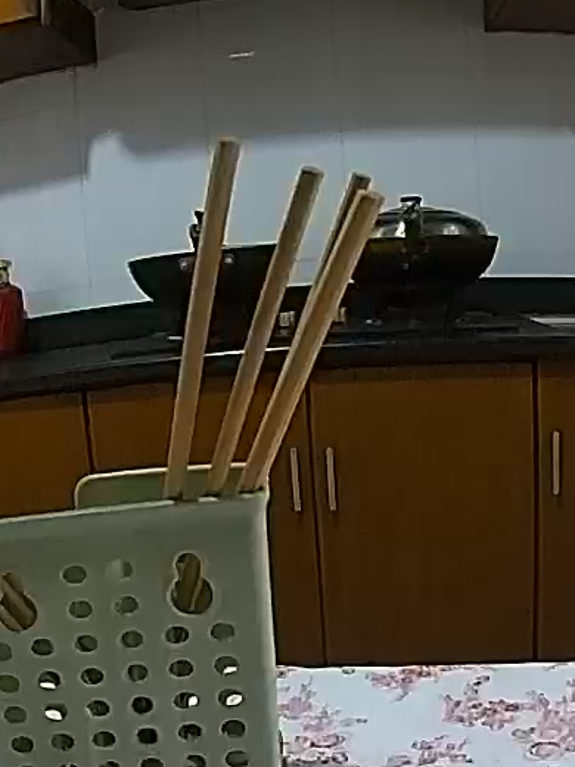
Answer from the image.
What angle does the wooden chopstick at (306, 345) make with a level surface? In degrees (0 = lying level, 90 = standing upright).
60 deg

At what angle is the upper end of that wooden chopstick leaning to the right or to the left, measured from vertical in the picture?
right by 22 deg

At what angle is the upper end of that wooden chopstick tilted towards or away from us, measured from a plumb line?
towards by 19 deg

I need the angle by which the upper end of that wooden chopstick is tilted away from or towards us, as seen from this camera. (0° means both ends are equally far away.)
towards by 20 deg

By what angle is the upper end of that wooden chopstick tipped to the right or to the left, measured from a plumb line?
right by 25 deg

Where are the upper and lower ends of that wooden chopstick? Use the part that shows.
(371, 190) and (244, 501)

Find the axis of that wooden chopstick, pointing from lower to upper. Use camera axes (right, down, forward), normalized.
x=0.34, y=-0.86, z=-0.38

